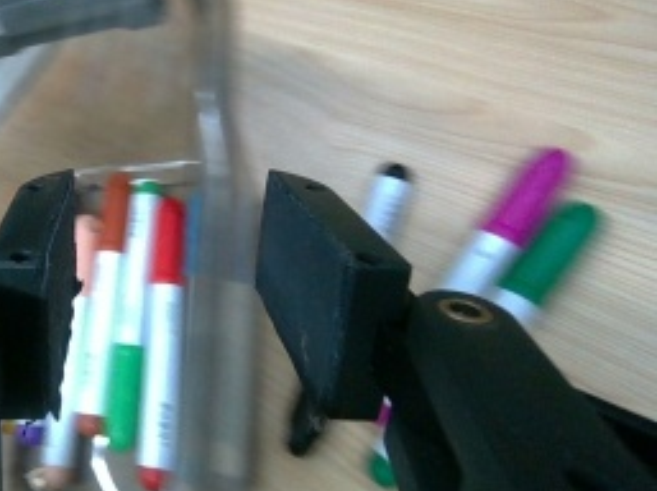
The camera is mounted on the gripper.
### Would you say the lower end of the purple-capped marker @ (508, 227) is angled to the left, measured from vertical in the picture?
yes

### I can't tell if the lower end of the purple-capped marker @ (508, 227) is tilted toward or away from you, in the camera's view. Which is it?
toward me

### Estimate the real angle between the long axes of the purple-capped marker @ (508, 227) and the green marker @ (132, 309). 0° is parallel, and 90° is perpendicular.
36°

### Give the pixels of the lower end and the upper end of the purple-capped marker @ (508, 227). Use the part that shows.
(457, 297) and (564, 151)

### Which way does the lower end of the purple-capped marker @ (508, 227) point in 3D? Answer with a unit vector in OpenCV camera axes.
(-0.57, 0.77, -0.28)

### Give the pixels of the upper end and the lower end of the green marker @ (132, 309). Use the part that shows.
(147, 180) and (116, 451)

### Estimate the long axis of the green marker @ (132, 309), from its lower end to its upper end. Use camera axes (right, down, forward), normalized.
(-0.02, -0.93, 0.36)

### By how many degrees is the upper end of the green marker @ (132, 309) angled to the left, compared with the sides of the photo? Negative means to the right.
-6

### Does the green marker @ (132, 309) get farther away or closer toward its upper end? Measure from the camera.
farther away

